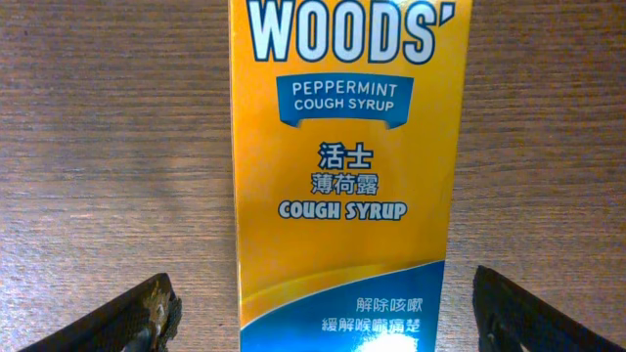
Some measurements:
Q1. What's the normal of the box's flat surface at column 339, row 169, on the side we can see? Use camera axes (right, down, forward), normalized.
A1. (0.02, 0.19, -0.98)

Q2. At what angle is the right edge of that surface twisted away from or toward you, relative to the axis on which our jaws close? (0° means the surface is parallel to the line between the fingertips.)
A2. Away by 1 degree

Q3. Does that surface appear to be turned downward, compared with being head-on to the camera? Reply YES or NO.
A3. YES

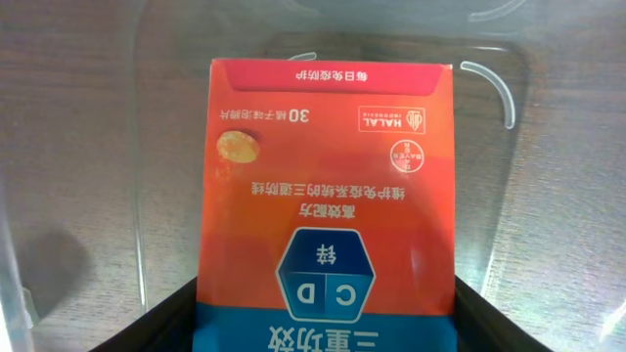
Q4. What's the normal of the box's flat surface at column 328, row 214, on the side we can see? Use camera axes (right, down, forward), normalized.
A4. (-0.01, -0.12, -0.99)

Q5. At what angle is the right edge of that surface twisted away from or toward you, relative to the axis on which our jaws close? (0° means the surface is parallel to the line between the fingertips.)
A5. Toward by 1 degree

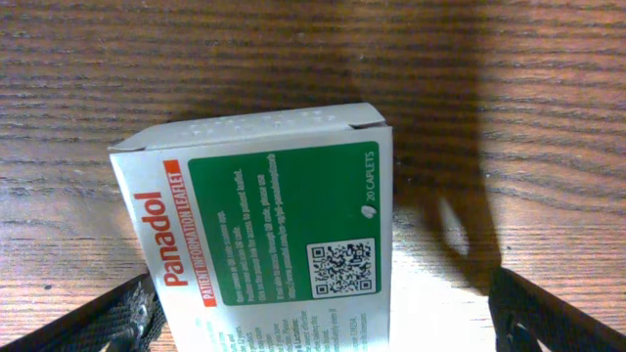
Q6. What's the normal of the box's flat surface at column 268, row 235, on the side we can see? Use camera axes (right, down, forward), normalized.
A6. (0.02, 0.37, -0.93)

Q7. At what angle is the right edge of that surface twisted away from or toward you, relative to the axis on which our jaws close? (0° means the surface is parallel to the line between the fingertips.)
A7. Away by 1 degree

